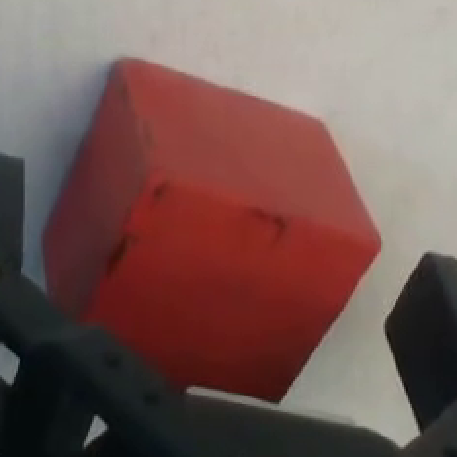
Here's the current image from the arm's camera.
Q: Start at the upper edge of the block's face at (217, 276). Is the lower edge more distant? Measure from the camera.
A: yep
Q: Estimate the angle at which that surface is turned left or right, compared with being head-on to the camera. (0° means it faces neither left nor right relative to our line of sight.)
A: right by 10 degrees
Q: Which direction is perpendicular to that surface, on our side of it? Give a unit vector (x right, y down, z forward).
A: [0.15, 0.53, -0.83]
